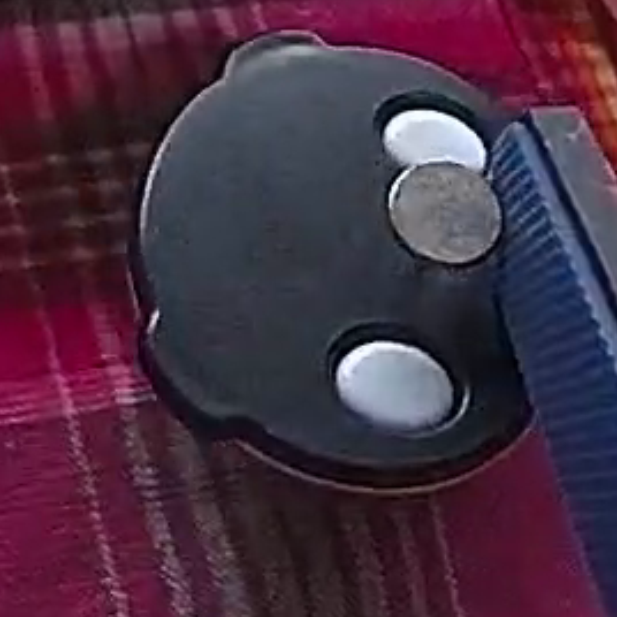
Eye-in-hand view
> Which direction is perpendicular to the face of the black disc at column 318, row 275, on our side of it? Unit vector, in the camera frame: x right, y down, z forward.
(0.21, -0.39, -0.90)
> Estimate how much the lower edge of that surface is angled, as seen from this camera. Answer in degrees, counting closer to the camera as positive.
25
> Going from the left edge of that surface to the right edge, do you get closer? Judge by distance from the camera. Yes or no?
no
